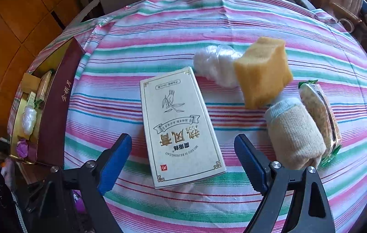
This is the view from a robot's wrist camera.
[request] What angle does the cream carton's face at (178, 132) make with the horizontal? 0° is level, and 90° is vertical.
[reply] 2 degrees
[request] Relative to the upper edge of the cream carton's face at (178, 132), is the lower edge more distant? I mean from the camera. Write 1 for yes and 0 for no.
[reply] 0
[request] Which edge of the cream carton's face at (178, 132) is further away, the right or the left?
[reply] The left edge
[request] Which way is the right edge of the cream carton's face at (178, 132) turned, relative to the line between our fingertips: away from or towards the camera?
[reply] Towards the camera
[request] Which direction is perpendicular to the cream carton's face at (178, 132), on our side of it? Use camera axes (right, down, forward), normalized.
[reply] x=-0.16, y=-0.36, z=-0.92
